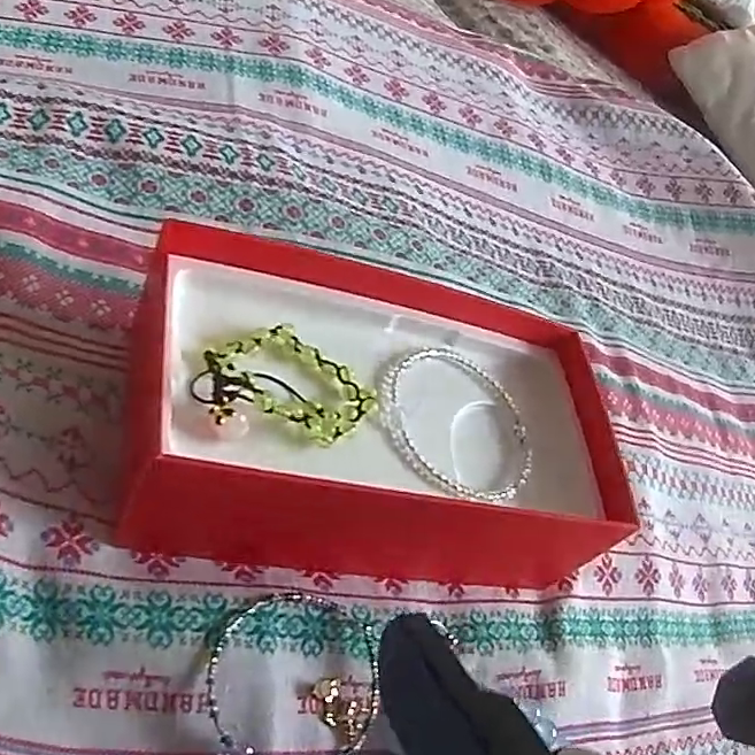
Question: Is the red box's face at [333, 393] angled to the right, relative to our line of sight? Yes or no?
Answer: Yes

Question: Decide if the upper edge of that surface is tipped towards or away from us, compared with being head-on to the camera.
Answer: Away from us

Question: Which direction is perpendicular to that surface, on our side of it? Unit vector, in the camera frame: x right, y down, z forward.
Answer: x=0.51, y=-0.51, z=-0.69

